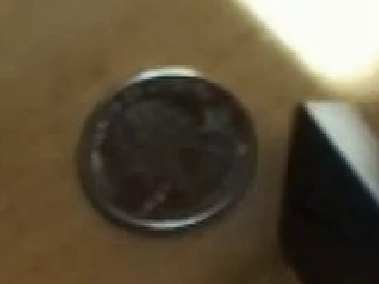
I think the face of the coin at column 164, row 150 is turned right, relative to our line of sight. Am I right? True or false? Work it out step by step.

Normal (right, down, forward): x=0.18, y=0.40, z=-0.90
Result: true

